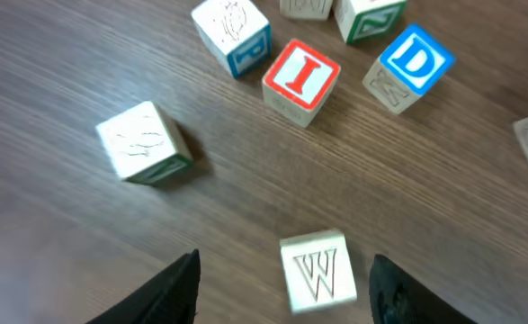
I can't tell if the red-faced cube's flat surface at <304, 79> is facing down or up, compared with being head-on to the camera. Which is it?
up
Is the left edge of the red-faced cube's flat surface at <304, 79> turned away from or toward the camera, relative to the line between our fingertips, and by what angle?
0°
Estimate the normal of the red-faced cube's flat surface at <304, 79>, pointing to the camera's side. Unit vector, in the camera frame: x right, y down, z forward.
[-0.07, -0.15, -0.99]
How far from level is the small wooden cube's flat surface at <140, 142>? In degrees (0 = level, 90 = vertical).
1°
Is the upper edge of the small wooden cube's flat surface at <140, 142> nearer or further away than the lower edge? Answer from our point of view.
further away
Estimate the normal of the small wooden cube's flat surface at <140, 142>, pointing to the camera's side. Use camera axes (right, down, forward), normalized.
[-0.04, -0.17, -0.98]
